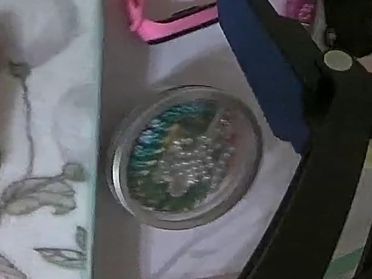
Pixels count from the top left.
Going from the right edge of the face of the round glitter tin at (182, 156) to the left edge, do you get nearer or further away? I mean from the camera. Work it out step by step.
Normal (right, down, forward): [0.51, 0.27, -0.82]
Result: Nearer
